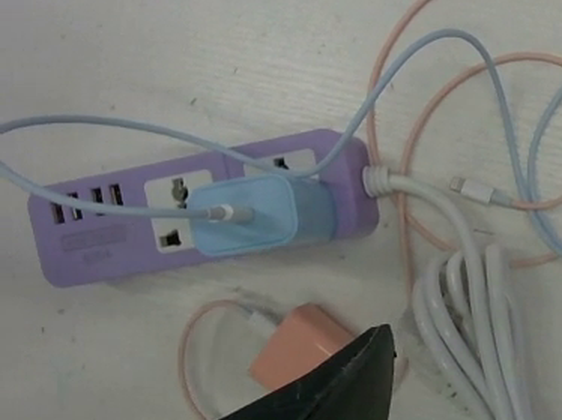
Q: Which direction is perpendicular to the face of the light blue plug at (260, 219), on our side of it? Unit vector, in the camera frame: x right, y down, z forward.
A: [-0.44, -0.02, -0.90]
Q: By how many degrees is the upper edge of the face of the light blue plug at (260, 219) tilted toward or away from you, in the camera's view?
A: 1° away.
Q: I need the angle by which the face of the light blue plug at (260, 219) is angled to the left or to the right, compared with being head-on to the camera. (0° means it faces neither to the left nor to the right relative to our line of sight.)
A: 28° left.
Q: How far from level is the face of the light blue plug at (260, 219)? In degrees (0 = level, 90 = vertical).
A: 1°.
